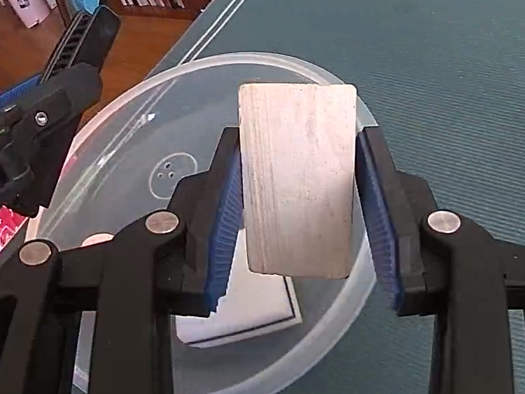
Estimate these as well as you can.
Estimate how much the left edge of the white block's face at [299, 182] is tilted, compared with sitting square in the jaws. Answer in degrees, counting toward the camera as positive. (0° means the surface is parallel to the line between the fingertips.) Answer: -7
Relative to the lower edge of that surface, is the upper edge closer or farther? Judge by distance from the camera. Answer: Closer
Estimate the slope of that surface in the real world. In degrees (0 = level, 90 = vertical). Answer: 52 degrees
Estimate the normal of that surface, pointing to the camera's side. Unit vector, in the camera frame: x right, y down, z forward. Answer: x=-0.20, y=0.37, z=-0.91
